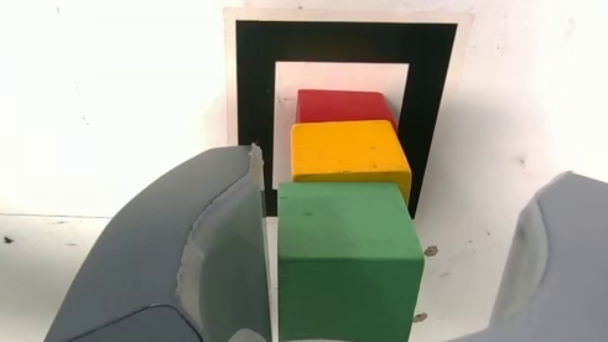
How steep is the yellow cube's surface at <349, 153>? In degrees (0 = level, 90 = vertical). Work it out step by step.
Normal (right, down, forward): [-0.01, -0.85, -0.52]
Up: [0.04, 0.51, -0.86]
Result: 89 degrees
